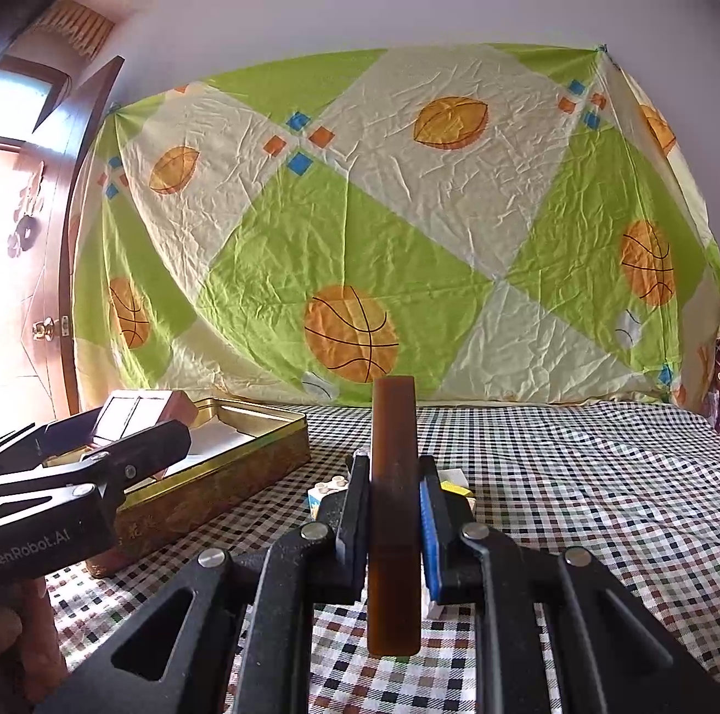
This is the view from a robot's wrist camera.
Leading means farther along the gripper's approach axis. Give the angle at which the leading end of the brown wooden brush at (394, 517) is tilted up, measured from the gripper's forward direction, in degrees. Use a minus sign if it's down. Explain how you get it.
Ends: upper (394, 376); lower (394, 656)
Axis, lower to upper (right, down, forward): x=0.06, y=-0.76, z=0.64
Fingers: x=0.08, y=-0.20, z=0.98
Result: 39
